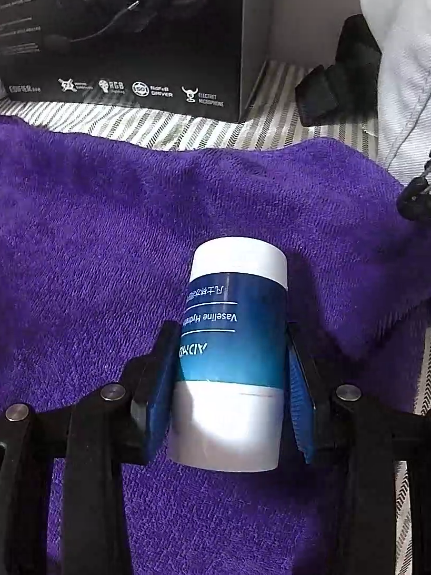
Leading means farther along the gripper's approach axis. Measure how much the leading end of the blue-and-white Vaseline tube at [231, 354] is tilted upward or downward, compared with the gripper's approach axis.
Up by 48 degrees
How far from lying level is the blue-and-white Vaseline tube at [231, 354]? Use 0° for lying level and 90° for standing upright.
1 degree
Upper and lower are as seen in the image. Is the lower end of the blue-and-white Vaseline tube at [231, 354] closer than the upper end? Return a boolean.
True
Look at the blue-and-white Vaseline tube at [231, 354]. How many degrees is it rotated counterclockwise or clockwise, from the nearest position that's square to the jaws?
CW by 7 degrees
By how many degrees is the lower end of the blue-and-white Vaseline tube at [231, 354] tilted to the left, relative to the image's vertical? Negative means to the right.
5
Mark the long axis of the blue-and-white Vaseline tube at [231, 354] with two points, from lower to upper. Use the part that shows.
[220, 470] and [241, 237]
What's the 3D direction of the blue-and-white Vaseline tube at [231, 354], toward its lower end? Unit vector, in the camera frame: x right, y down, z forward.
x=-0.11, y=0.93, z=-0.35
